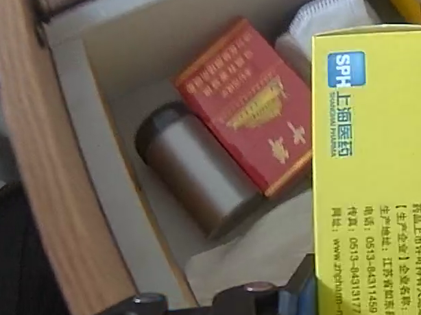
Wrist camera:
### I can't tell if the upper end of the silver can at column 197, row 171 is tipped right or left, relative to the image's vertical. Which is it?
Left

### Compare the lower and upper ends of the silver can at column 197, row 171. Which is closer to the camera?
The lower end

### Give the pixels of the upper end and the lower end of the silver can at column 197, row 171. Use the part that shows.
column 150, row 113 and column 245, row 228

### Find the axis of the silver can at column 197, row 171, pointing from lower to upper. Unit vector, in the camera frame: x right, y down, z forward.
(-0.61, -0.71, 0.35)

